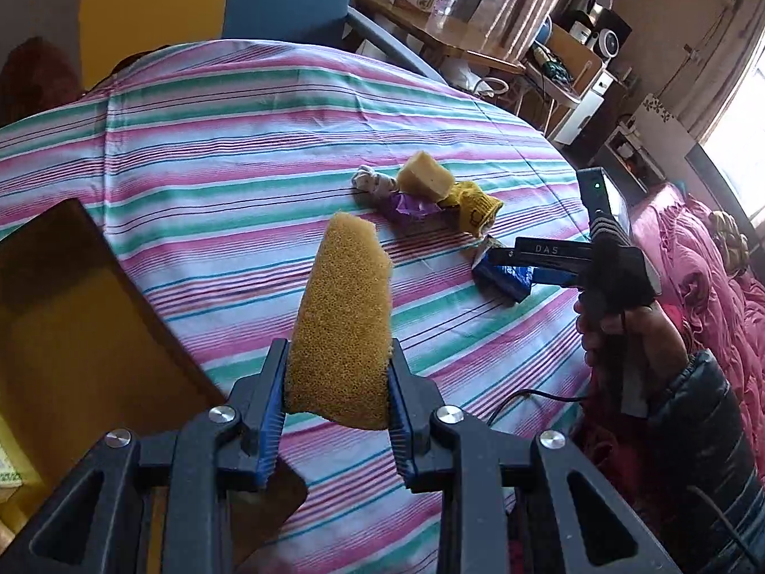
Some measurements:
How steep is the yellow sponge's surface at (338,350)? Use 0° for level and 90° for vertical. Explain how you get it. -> Normal (right, down, forward): [0.09, -0.53, -0.84]
Up: [0.38, -0.49, -0.78]
Result: 17°
